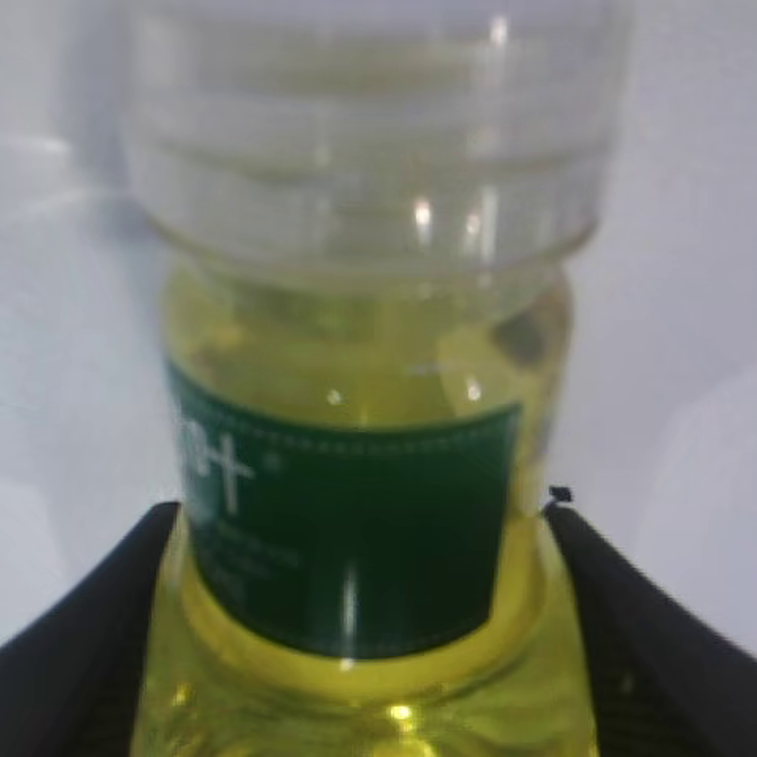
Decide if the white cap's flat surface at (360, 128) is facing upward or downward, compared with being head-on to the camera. Down.
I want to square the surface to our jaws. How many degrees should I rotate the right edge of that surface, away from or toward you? Turn it toward me by 5°.
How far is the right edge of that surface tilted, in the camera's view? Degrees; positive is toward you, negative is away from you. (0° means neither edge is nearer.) -5
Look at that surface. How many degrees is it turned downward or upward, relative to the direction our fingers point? Down by 13°.
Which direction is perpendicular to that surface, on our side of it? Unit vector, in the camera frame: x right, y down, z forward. [0.11, 0.58, -0.81]
